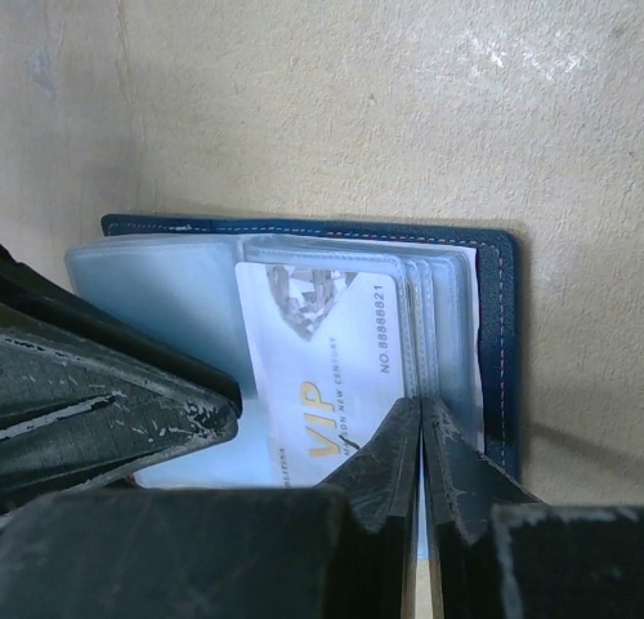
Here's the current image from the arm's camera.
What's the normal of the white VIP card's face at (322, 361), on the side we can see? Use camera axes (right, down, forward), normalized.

(-0.57, 0.34, -0.75)

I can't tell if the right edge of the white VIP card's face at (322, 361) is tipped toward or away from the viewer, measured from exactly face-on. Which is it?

Toward.

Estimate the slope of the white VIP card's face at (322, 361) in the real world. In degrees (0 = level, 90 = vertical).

5 degrees.

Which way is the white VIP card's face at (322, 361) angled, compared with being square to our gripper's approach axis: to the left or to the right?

Left.

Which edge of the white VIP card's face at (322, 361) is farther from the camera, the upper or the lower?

Lower.

